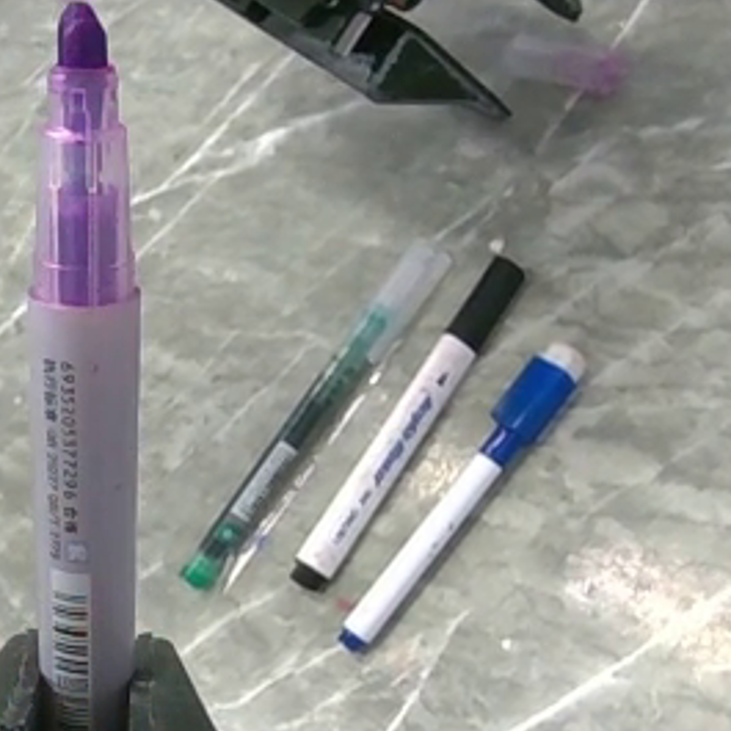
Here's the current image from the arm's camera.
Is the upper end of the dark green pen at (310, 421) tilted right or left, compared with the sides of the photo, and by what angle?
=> right by 36 deg
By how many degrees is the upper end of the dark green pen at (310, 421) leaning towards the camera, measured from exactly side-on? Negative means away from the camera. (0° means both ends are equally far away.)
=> -4
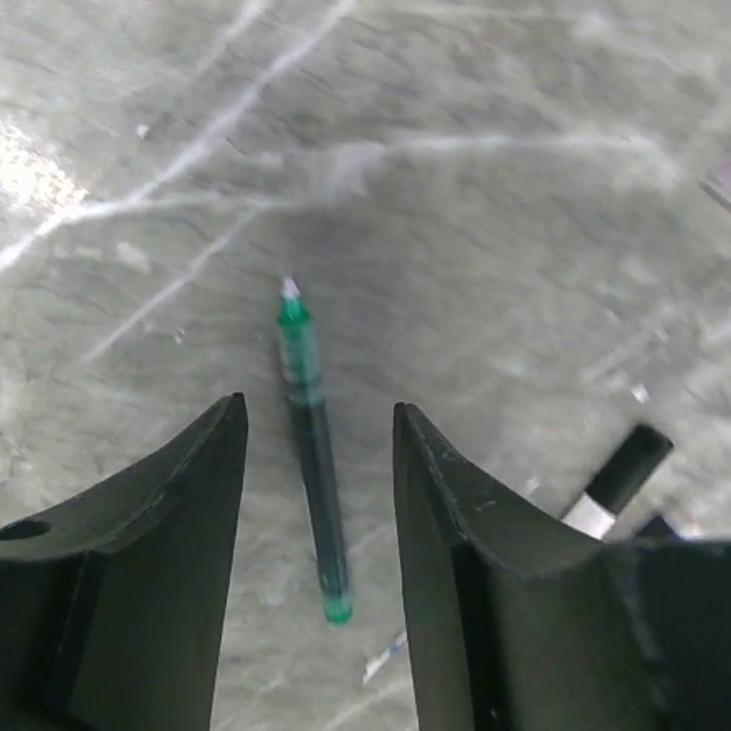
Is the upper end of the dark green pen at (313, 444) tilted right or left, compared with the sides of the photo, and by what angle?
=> left by 9 deg
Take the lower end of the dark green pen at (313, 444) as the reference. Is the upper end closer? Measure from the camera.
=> yes
